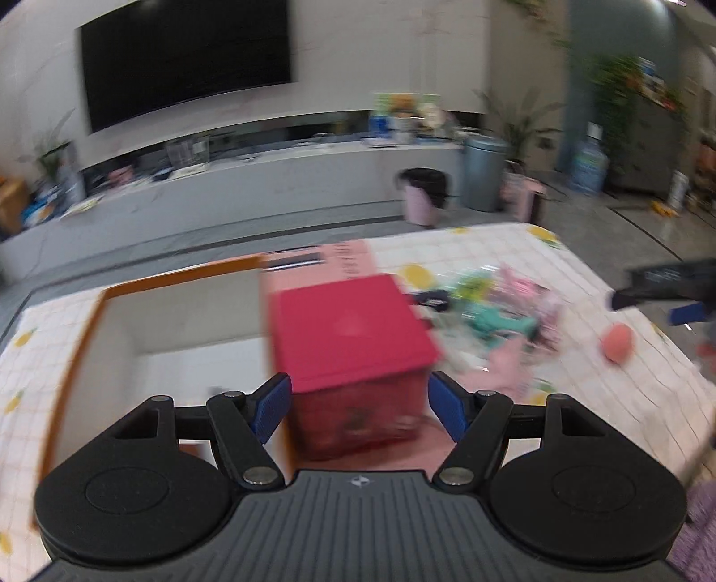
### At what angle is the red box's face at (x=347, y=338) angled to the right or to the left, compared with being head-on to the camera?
3 degrees left

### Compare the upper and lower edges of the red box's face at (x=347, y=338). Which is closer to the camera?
Lower

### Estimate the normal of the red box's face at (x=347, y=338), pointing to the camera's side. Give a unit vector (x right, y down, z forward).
[-0.01, -0.80, -0.61]

